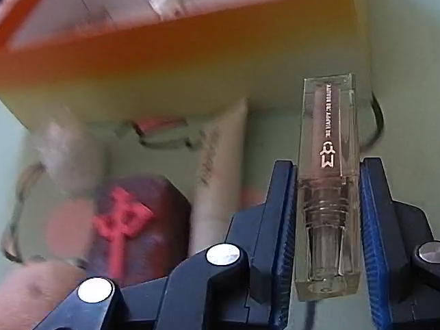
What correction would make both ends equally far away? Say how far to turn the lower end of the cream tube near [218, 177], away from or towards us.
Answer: Turn it 38 deg away from us.
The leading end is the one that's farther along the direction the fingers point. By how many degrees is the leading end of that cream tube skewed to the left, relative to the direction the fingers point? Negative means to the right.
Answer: 3
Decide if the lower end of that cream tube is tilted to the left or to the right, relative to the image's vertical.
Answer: Left.
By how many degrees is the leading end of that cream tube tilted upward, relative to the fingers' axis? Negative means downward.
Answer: 22
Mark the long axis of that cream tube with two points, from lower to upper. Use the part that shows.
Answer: [206, 258] and [233, 96]
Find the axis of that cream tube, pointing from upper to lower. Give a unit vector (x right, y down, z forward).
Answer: x=-0.14, y=0.77, z=-0.62
